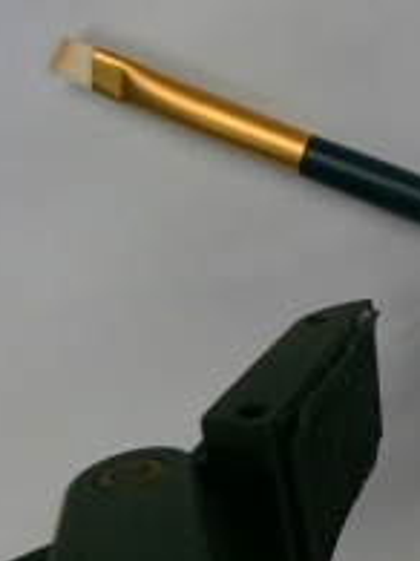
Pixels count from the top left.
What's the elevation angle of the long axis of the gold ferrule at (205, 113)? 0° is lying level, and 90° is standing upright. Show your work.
Ends: right (303, 153); left (89, 66)
Axis, left to right (right, down, forward): [0.90, 0.34, -0.28]
Up: [-0.34, 0.14, -0.93]
Result: 1 deg
